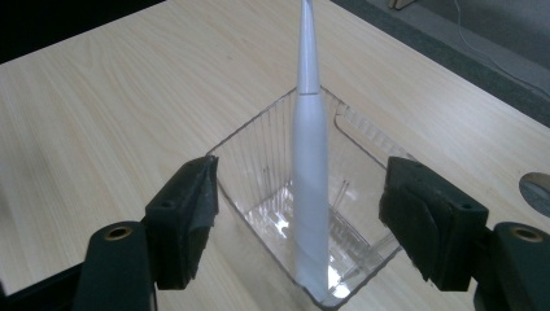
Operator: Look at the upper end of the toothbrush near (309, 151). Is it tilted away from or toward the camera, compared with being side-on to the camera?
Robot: Toward the camera.
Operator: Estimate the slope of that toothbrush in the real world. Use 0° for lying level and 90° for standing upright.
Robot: 39 degrees.
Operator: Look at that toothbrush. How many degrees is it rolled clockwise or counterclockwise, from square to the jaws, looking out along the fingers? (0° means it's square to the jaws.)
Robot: 2 degrees counterclockwise.
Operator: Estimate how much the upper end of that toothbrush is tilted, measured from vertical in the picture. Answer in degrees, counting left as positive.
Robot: 1
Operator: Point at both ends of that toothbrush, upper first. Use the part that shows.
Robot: (307, 0) and (311, 301)
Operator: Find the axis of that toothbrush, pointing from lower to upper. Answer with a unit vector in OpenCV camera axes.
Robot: (-0.03, -0.99, -0.12)
